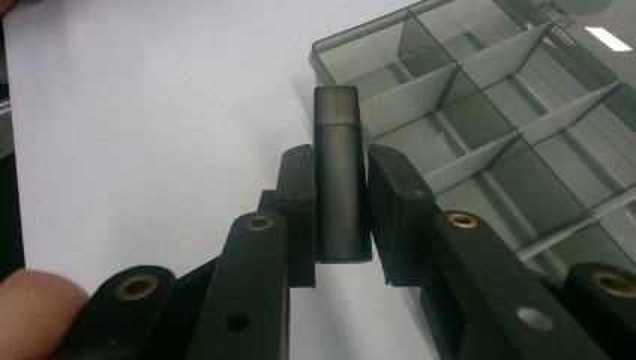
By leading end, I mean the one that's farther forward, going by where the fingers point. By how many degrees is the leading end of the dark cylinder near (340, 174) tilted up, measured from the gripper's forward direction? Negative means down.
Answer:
46
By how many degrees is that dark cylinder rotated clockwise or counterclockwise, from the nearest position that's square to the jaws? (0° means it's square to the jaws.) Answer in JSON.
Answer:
{"direction": "none", "degrees": 0}
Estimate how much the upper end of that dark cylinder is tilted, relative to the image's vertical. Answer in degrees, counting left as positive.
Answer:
2
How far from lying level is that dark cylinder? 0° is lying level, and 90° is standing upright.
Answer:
2 deg
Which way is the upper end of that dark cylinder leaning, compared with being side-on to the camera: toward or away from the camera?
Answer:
Away
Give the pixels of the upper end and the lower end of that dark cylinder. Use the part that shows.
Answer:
(337, 86) and (343, 262)
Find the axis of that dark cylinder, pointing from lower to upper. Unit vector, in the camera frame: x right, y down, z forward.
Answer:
x=0.00, y=-0.90, z=0.44
